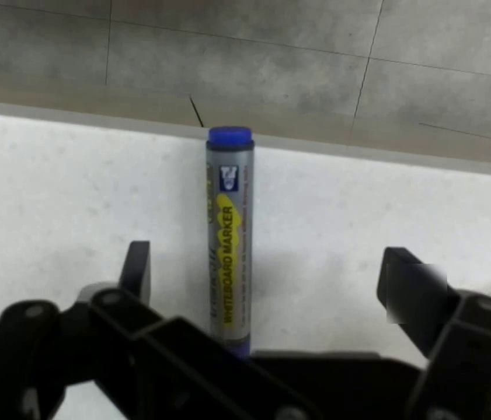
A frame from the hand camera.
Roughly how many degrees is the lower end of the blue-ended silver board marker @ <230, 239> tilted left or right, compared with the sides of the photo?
0°.
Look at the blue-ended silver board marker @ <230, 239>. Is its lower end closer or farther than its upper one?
Farther.
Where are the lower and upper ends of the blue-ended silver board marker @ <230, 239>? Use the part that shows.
<230, 356> and <230, 126>
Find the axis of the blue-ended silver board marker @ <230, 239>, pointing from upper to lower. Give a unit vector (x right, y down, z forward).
[-0.01, 0.95, 0.31]
